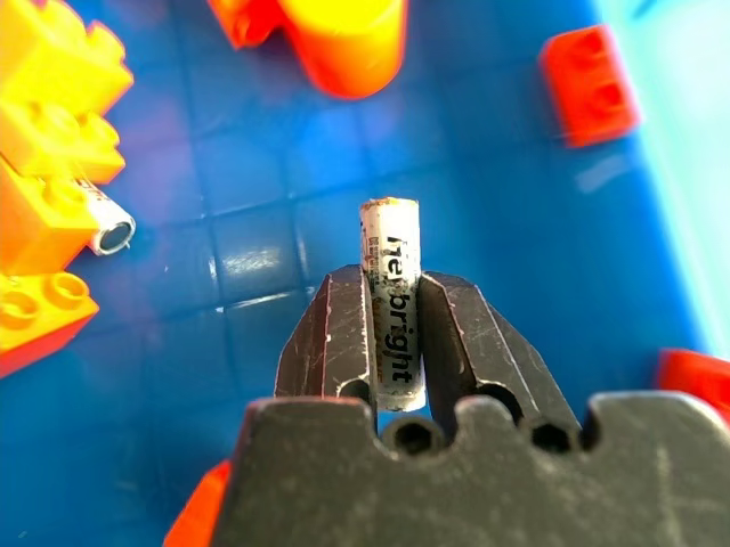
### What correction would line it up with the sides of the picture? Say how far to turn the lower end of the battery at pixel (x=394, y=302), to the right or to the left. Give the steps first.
Ends: lower (x=401, y=411); upper (x=387, y=197)
Result: Turn it left by 4°

